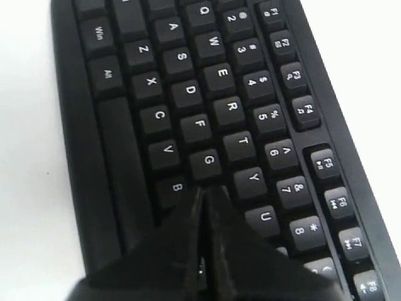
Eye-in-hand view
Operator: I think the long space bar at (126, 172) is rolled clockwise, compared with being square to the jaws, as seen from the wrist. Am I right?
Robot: No.
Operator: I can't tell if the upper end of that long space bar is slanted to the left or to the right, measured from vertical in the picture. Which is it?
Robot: Left.
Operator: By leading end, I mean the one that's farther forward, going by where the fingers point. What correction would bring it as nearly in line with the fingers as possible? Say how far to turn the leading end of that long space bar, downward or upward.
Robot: Turn it down by 57 degrees.
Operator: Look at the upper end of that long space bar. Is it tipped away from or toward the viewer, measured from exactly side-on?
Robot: Away.
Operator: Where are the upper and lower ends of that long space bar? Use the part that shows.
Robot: (111, 99) and (140, 247)
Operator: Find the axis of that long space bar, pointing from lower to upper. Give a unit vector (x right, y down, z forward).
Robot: x=-0.25, y=-0.95, z=0.17
